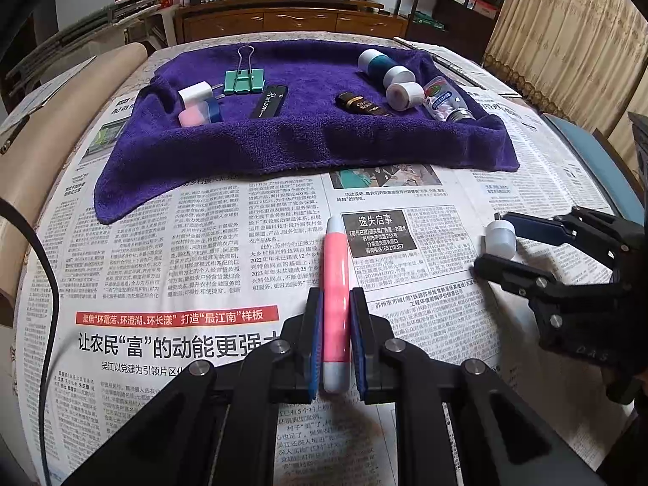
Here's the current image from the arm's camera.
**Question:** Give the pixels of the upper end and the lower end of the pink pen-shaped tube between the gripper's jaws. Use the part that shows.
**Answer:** (335,215) and (335,393)

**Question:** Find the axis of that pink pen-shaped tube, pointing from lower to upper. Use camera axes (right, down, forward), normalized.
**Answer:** x=0.02, y=-0.89, z=0.46

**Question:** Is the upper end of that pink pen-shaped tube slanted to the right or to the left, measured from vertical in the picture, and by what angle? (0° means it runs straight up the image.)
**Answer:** 0°.

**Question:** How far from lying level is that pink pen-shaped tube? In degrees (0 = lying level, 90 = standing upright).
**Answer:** 4°.

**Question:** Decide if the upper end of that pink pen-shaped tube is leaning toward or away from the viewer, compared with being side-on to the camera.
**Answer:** Away from the viewer.

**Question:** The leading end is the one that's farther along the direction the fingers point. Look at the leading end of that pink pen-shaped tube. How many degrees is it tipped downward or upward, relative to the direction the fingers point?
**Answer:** Upward by 45°.

